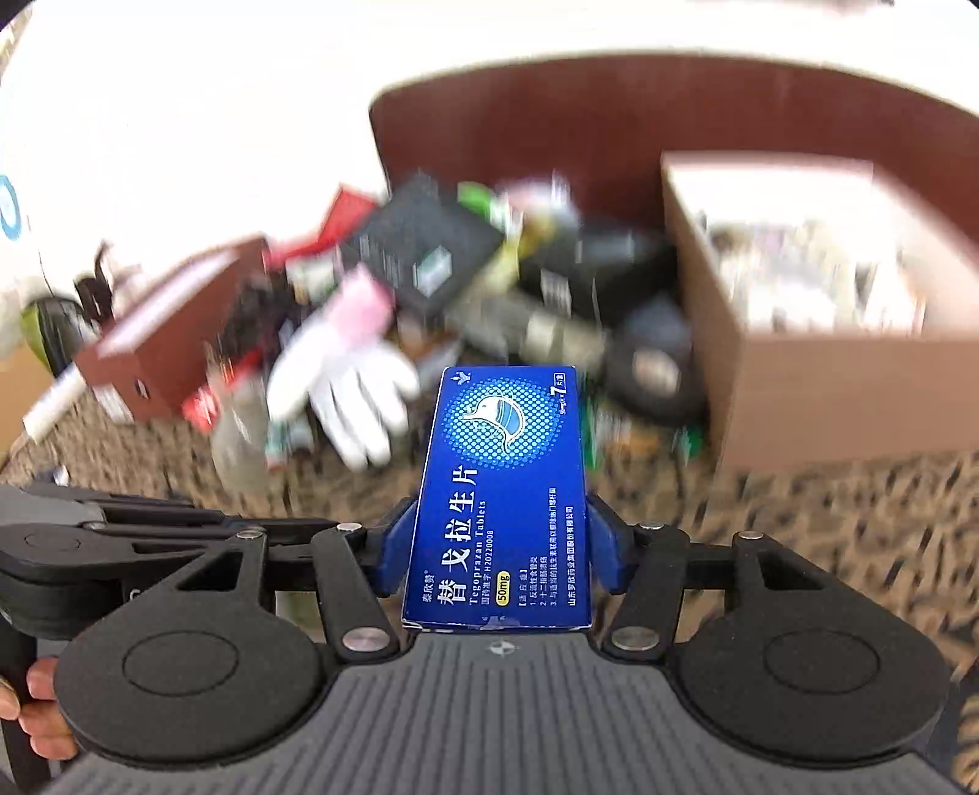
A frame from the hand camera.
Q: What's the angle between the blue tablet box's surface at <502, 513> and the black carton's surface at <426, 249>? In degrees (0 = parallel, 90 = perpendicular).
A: 34°
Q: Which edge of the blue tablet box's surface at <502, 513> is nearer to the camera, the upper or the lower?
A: lower
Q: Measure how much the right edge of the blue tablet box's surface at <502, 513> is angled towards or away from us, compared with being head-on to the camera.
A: 5° towards
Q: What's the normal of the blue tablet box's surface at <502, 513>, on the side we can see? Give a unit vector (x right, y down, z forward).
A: (-0.09, -0.67, -0.73)
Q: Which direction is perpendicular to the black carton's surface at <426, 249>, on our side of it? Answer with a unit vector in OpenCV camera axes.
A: (0.07, -0.17, -0.98)
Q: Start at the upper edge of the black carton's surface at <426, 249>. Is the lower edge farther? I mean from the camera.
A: no
